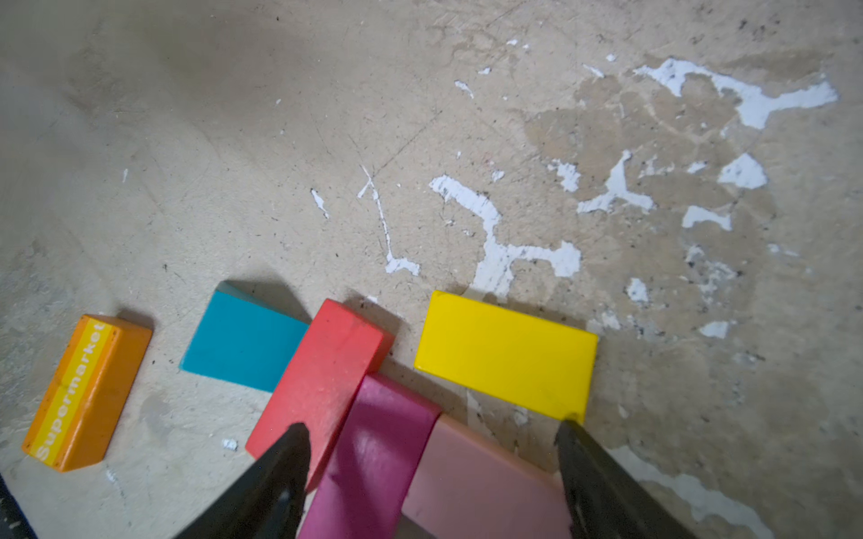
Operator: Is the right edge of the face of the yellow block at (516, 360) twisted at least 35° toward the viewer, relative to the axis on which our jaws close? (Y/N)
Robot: N
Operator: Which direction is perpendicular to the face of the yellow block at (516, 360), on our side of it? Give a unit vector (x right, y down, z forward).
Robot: x=-0.22, y=-0.19, z=-0.96
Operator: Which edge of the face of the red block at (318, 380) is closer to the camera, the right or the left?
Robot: right
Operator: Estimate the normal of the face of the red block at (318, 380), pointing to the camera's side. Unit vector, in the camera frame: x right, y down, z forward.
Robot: x=-0.16, y=-0.21, z=-0.96
